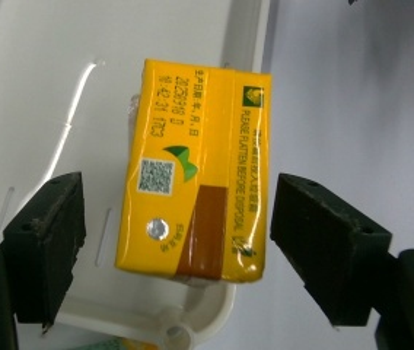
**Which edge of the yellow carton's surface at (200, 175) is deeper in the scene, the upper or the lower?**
The upper edge.

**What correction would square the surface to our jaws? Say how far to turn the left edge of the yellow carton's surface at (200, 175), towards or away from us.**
0°.

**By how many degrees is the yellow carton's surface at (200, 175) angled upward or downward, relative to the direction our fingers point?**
Upward by 33°.

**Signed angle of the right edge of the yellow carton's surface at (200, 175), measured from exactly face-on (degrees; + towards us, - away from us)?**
-9

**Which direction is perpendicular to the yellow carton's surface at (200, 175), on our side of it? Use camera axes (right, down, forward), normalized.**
[0.17, -0.27, -0.95]

